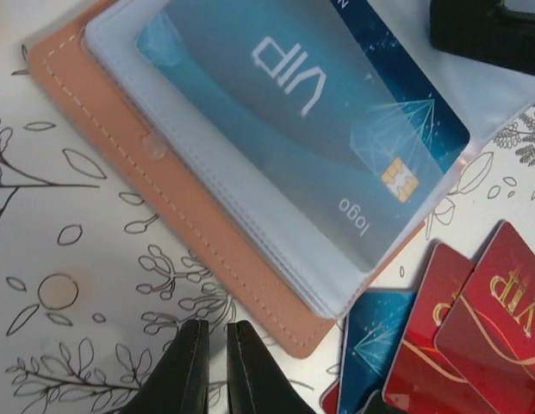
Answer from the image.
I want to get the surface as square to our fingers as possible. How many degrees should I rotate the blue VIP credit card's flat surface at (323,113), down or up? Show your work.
Normal (right, down, forward): [0.39, 0.06, -0.92]
Fingers: [-0.12, -0.42, 0.90]
Result: Turn it down by 21 degrees
